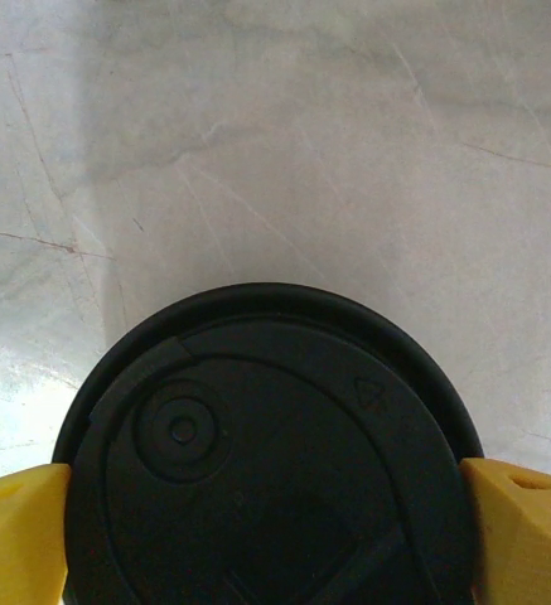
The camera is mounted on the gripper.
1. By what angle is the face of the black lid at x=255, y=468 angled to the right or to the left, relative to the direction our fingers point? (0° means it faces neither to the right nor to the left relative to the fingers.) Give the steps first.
Normal (right, down, forward): (-0.04, -0.17, -0.99)
Fingers: (-0.03, -0.44, 0.90)
Result: 4° to the left
